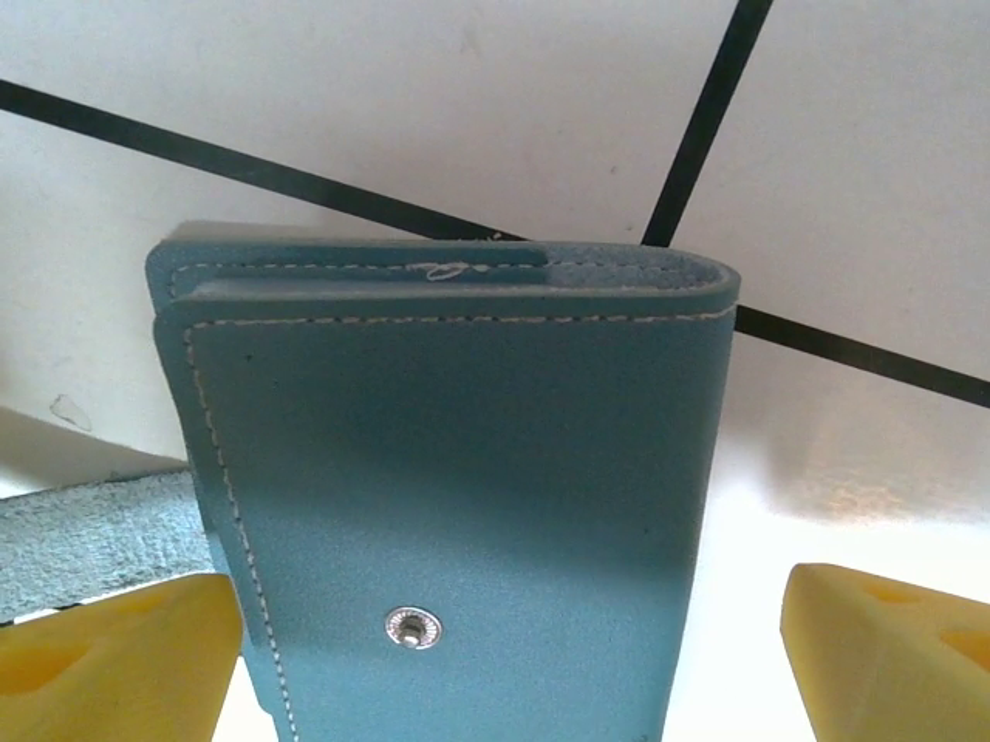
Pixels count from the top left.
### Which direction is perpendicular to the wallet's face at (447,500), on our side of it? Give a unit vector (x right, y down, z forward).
x=-0.01, y=0.43, z=-0.90

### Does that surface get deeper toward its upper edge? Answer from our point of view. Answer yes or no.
No.

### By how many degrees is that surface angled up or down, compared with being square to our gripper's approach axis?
Up by 1°.

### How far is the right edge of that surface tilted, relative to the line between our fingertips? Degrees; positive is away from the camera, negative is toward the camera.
0

